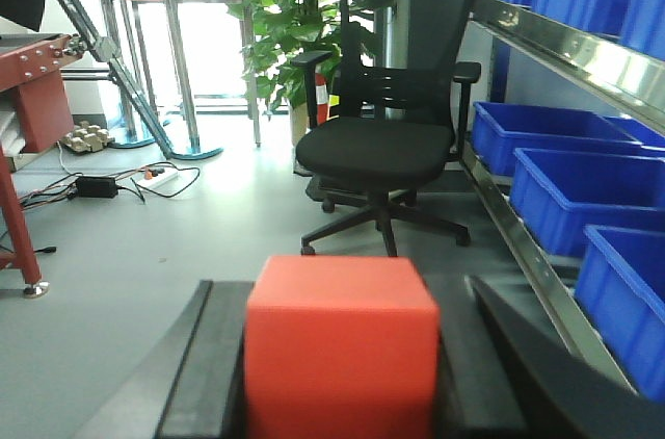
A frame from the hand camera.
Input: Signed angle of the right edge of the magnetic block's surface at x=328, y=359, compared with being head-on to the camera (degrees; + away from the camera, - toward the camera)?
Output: 0
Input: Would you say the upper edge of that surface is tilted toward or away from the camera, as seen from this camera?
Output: toward
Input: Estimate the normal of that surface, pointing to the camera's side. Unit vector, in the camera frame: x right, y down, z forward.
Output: (0.00, 0.26, -0.97)
